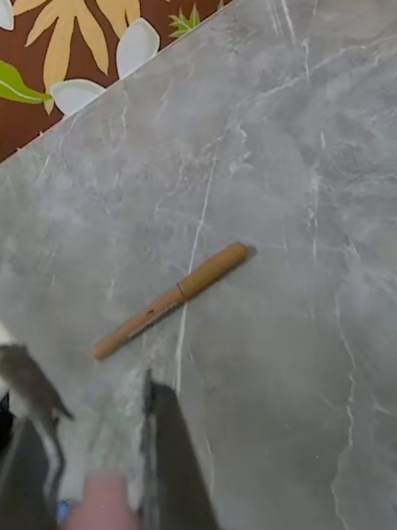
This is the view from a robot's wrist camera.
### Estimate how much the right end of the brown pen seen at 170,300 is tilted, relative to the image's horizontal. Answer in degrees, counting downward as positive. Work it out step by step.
Ends: right 247,246; left 93,356
Result: -36

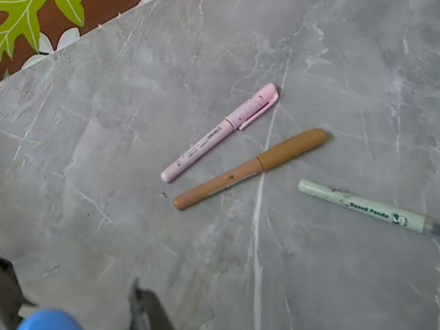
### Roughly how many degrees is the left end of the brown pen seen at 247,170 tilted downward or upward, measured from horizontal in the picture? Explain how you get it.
Ends: left 174,206; right 326,131
Result: 26 degrees down

